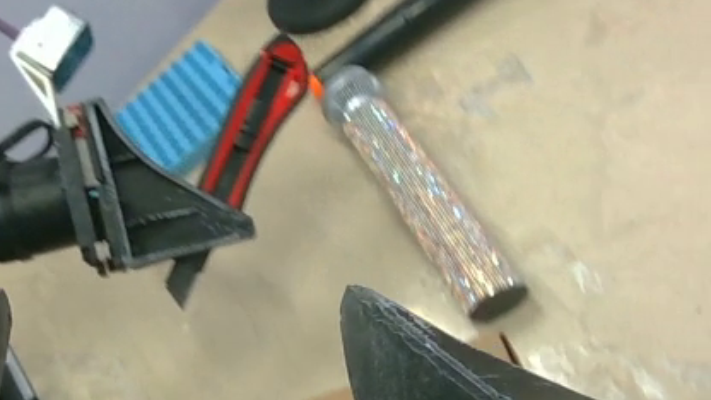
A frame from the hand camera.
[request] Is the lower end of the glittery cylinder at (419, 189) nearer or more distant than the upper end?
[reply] nearer
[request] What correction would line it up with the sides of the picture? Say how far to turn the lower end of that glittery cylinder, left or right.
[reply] turn it 35° left
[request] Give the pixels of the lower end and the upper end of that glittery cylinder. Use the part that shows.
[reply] (505, 312) and (336, 73)
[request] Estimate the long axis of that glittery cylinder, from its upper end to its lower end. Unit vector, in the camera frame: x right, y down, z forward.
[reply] x=0.41, y=0.69, z=-0.59
